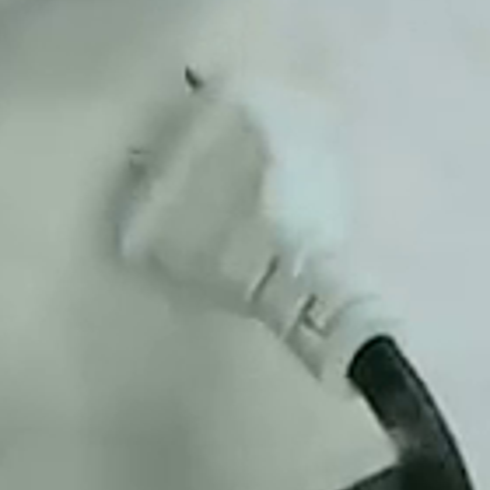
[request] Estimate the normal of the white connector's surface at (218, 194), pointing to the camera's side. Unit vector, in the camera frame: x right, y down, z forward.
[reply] x=-0.17, y=-0.38, z=-0.91
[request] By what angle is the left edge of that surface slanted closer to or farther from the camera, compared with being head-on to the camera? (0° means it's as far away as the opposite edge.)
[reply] 11 degrees farther
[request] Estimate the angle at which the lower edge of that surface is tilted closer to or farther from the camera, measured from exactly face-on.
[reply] 25 degrees closer
